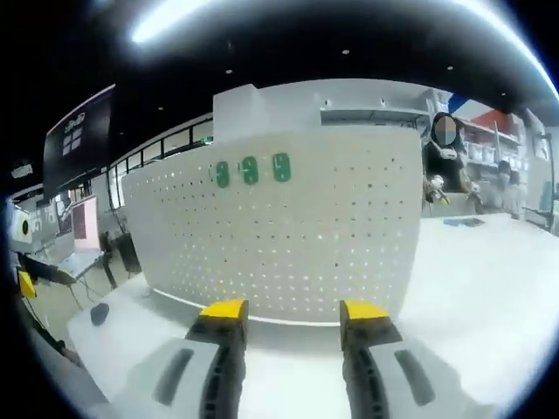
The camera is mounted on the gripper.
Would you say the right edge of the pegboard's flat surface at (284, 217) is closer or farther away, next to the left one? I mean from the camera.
closer
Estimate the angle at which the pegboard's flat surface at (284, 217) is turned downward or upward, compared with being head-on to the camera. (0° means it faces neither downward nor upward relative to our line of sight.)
15° downward
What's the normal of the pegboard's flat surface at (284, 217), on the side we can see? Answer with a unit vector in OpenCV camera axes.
(-0.25, 0.21, -0.94)
